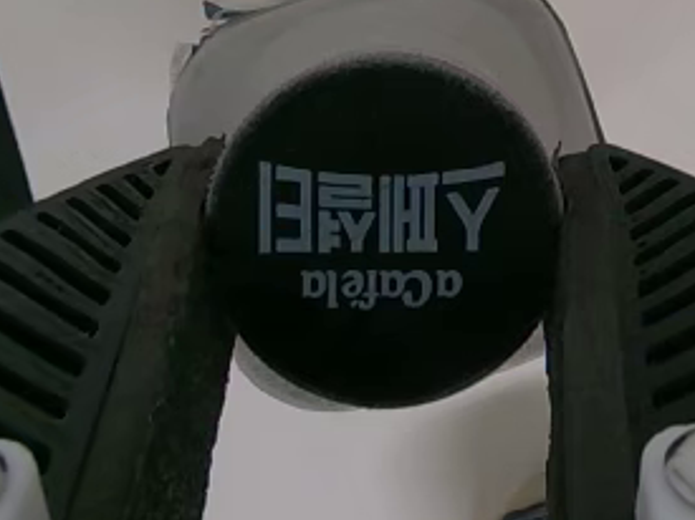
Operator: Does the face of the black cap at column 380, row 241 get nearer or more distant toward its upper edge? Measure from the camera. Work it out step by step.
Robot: Normal (right, down, forward): x=-0.10, y=0.23, z=-0.97
Result: Nearer.
